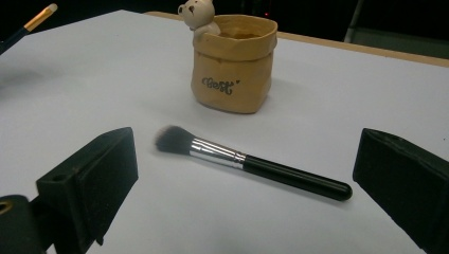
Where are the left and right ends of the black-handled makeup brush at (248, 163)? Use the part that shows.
(157, 134) and (351, 196)
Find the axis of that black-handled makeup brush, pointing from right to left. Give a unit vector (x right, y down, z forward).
x=-0.91, y=-0.25, z=0.32
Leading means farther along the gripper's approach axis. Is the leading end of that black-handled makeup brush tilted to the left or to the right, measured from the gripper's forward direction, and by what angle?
To the left by 67°.
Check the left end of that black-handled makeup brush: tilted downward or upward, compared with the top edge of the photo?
Upward.
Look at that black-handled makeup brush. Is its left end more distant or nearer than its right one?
More distant.
